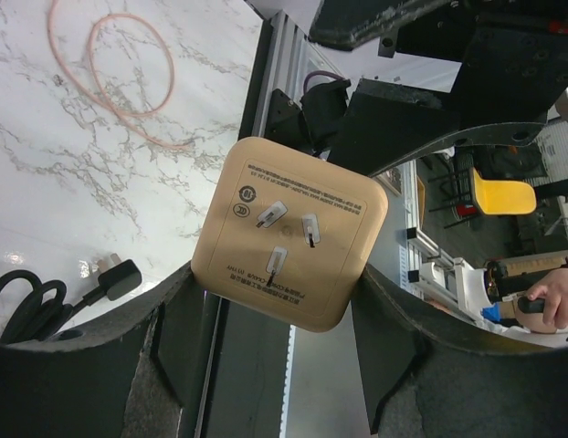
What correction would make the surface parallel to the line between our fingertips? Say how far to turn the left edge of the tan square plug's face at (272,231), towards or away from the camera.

turn it towards the camera by 4 deg

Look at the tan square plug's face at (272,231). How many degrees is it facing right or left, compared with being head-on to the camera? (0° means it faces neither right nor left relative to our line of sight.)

left by 5 deg

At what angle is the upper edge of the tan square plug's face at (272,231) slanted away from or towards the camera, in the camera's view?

towards by 7 deg

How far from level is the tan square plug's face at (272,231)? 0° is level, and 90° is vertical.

55 deg

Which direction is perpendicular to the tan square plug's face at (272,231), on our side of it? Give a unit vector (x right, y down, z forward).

x=-0.06, y=0.09, z=-0.99

